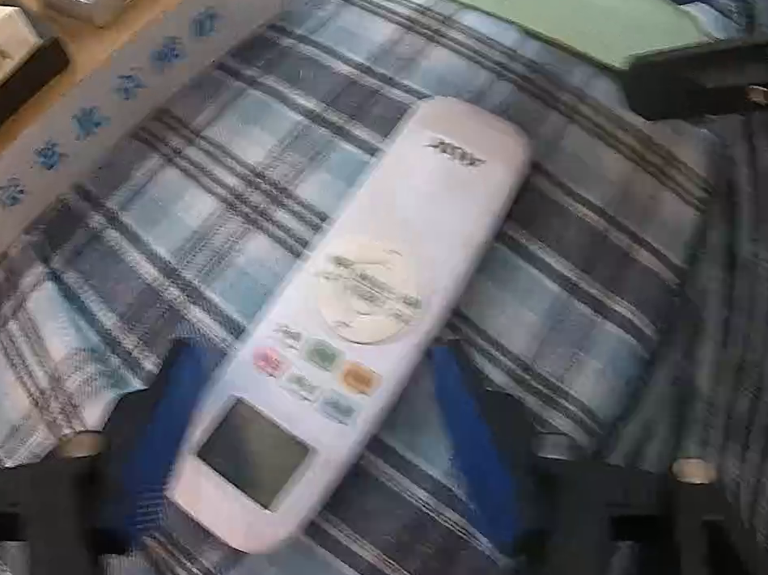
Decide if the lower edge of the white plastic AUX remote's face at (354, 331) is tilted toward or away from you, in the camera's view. toward
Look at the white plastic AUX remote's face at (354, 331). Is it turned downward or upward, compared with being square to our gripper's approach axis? up
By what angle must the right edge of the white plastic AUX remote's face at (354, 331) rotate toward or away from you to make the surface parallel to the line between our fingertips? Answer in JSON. {"turn": "away", "degrees": 5}
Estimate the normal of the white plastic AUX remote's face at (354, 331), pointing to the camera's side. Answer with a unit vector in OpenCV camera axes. [0.04, -0.32, -0.95]
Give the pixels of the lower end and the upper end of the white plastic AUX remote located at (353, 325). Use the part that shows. (212, 533) and (482, 106)
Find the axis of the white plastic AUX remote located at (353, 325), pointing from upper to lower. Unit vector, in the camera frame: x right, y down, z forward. [-0.49, 0.82, -0.30]
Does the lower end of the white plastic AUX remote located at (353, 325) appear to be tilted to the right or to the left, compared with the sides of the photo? left
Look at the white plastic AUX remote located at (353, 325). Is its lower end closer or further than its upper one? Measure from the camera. closer
